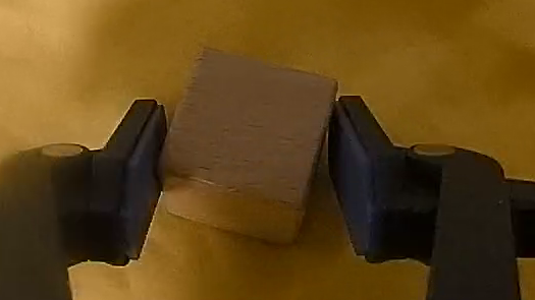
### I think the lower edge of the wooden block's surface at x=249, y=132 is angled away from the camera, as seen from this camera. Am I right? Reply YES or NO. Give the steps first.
Normal (right, down, forward): [0.01, -0.39, -0.92]
Result: NO

